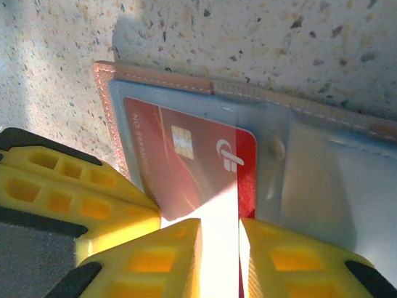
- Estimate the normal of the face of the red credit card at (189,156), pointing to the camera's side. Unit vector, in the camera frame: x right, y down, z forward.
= (-0.65, 0.42, -0.63)
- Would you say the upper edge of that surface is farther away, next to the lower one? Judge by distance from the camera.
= no
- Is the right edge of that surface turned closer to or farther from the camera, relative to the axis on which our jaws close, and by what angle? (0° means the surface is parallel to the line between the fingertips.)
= closer by 37°
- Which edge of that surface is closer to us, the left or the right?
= right
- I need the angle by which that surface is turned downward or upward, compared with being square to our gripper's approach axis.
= down by 1°
